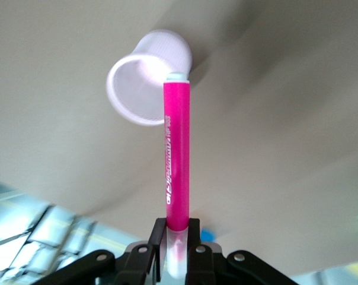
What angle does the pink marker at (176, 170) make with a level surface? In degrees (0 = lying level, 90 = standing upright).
24°
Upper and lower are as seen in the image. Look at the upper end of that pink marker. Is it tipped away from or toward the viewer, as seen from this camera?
toward the viewer
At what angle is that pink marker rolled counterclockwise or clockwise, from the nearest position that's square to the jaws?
2° clockwise
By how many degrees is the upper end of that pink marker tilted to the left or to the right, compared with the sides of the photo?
0°
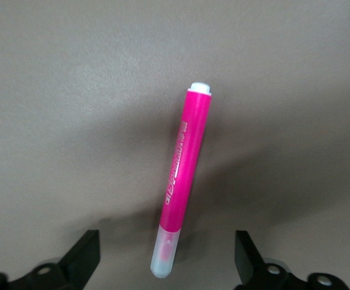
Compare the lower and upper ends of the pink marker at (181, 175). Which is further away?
the lower end
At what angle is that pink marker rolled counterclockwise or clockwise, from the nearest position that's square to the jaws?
13° clockwise
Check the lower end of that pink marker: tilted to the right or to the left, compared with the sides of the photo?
to the left
